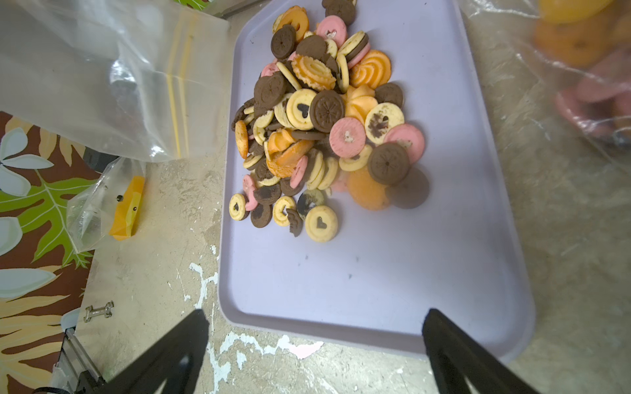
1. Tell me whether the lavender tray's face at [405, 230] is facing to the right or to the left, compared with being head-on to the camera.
Left
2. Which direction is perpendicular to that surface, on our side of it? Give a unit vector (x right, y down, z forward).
x=-0.54, y=-0.20, z=-0.82
